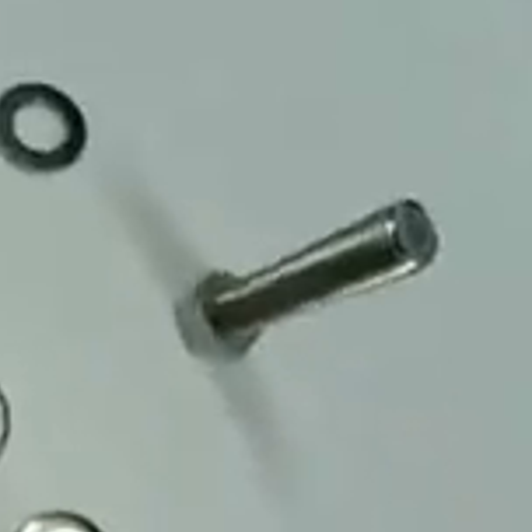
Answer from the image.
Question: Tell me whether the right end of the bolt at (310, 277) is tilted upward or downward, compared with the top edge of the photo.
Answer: Upward

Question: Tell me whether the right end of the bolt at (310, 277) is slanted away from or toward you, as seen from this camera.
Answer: Toward me

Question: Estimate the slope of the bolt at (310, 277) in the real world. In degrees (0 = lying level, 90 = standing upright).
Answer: 89°

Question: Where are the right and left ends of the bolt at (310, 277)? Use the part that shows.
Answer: (433, 222) and (184, 330)

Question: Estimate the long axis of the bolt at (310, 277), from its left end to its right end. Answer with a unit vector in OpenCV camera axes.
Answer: x=0.51, y=-0.24, z=-0.83

